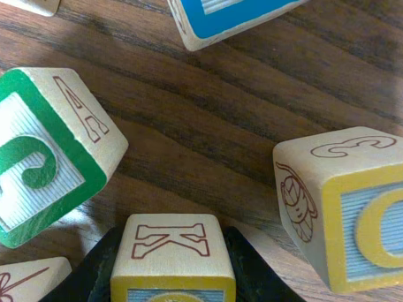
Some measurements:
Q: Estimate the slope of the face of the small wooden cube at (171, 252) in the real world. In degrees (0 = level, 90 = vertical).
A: 89 degrees
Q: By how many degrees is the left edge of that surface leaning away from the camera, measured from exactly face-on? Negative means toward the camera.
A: -6
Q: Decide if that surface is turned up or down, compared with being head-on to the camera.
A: Up
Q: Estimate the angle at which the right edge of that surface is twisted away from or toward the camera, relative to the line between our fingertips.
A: Away by 2 degrees
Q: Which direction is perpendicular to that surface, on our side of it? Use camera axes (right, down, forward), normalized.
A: [0.08, -0.96, -0.27]
